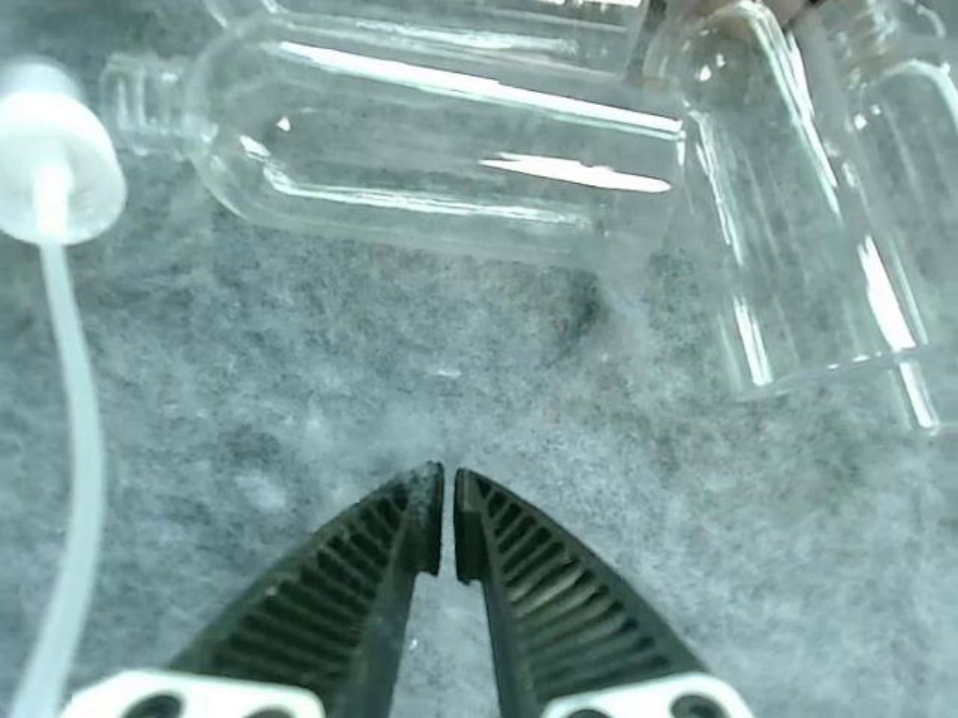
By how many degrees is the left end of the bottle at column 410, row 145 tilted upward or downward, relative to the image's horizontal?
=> 10° up
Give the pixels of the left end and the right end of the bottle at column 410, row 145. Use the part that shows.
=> column 102, row 93 and column 678, row 189
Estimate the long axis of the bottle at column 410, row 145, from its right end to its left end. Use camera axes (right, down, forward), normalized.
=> (-0.98, -0.11, -0.16)
